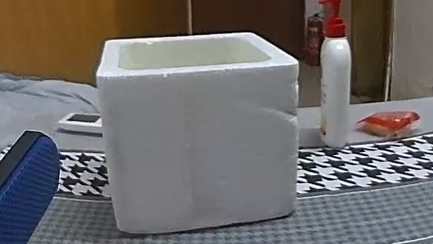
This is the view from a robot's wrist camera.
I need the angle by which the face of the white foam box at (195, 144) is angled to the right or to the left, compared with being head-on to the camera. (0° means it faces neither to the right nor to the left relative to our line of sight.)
9 degrees right
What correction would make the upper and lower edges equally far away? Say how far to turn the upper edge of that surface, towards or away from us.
turn it 23 degrees away from us
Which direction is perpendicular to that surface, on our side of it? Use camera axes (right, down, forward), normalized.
(0.19, 0.35, -0.92)
